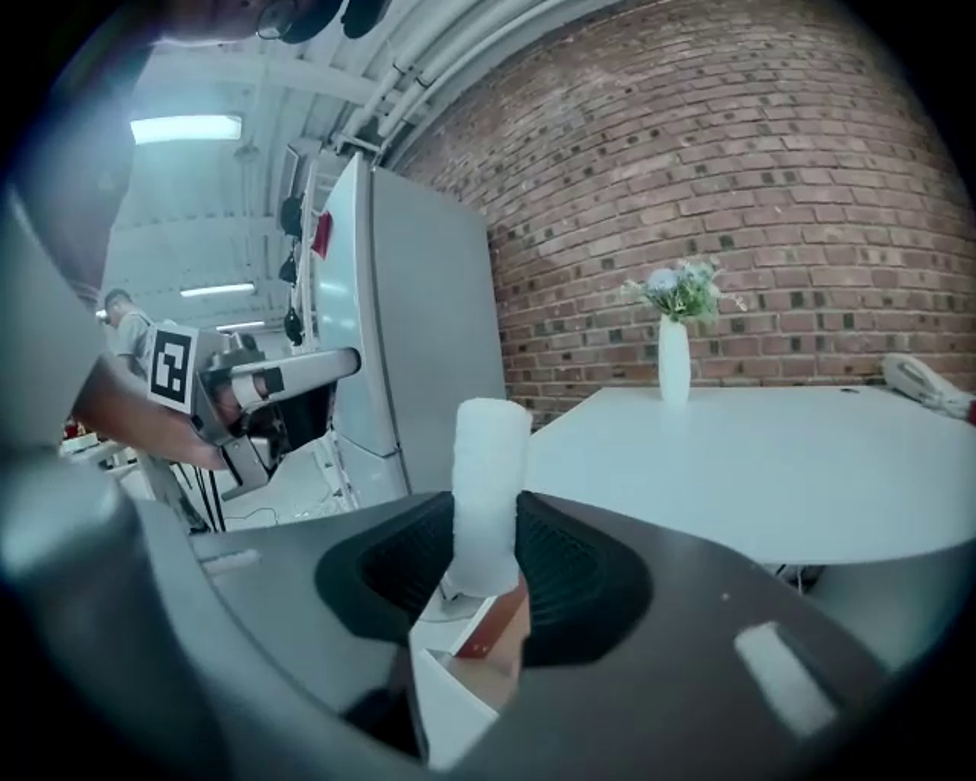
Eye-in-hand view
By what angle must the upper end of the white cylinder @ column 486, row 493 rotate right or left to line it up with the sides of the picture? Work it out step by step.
Ends: upper column 493, row 399; lower column 477, row 596
Result: turn it left by 4 degrees

